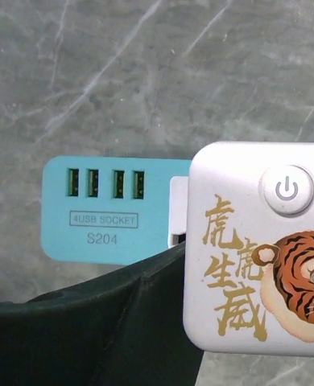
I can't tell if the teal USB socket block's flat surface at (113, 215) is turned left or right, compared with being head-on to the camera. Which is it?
left
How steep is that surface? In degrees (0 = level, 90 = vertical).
1 degree
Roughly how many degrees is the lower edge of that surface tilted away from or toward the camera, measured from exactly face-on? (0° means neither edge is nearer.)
away by 4 degrees
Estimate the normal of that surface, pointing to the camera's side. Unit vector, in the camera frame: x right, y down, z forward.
x=-0.53, y=0.00, z=-0.85
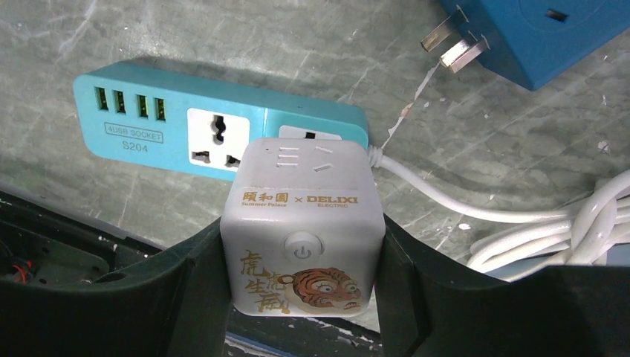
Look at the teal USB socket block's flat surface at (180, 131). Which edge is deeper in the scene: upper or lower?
lower
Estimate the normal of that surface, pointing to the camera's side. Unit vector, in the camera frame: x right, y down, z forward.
x=-0.08, y=0.50, z=-0.86
